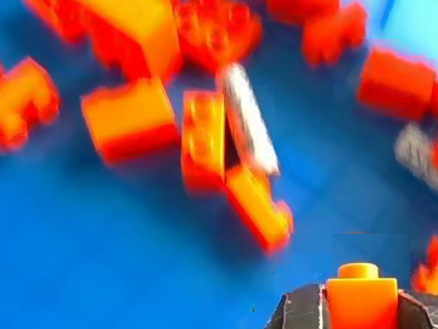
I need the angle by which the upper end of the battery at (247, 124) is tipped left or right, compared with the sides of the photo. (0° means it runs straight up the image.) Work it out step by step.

Ends: upper (227, 66); lower (266, 178)
Result: left by 19°

